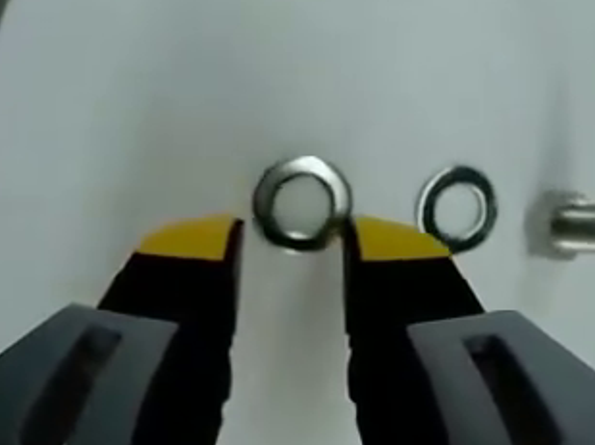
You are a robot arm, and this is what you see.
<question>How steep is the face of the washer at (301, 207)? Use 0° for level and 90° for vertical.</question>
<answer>1°</answer>
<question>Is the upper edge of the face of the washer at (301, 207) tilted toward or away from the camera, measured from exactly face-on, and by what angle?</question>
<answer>toward by 5°</answer>
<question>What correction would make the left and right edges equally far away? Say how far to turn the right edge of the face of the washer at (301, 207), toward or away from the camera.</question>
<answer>turn it toward the camera by 5°</answer>
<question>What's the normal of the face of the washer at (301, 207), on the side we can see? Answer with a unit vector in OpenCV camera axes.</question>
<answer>(0.08, 0.12, -0.99)</answer>
